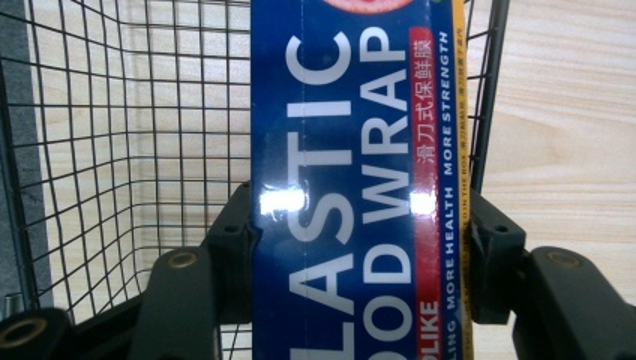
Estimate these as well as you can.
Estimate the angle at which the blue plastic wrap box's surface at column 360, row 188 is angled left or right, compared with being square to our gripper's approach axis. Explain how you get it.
Normal (right, down, forward): [-0.05, 0.03, -1.00]
Fingers: [0.00, -0.30, 0.95]
Result: 3 degrees left
